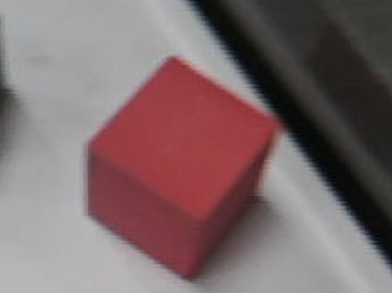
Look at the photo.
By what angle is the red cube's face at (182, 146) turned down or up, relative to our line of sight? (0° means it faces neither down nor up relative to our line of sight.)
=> Up by 31°.
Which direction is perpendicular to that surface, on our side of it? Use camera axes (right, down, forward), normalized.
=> (0.12, -0.51, -0.85)
